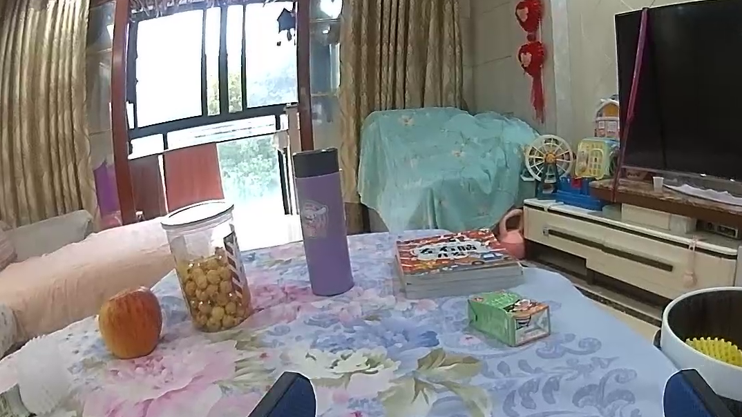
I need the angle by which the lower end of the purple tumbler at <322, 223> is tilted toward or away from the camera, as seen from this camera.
10° away from the camera.

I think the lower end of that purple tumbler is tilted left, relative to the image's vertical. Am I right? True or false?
False.

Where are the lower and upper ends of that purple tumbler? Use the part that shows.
<335, 295> and <313, 150>

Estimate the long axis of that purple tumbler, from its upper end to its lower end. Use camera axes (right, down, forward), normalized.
x=0.13, y=0.98, z=0.15

